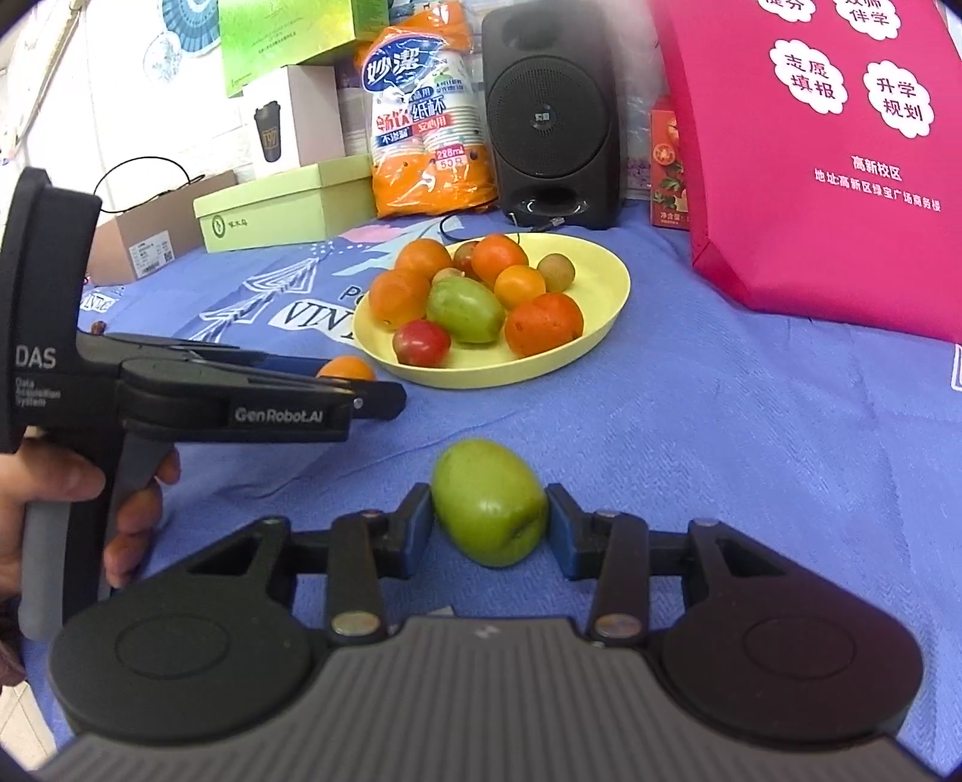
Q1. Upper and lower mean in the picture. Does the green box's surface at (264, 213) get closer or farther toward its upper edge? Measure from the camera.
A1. Closer

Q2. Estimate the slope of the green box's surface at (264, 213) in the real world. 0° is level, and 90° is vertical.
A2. 84 degrees

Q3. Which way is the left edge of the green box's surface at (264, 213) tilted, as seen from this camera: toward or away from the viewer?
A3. Away

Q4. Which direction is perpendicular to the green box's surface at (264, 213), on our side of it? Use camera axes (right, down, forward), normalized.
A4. x=-0.40, y=0.54, z=-0.74

